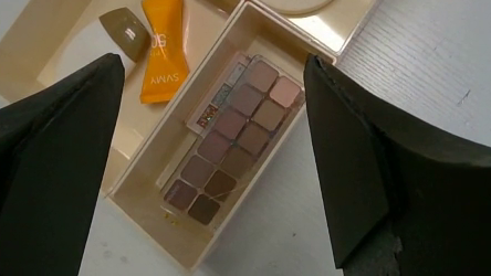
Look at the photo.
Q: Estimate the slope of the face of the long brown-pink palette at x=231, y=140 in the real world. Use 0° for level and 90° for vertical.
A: 19 deg
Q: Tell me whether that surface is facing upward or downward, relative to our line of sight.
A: down
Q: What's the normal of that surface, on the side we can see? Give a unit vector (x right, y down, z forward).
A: (0.08, 0.23, -0.97)
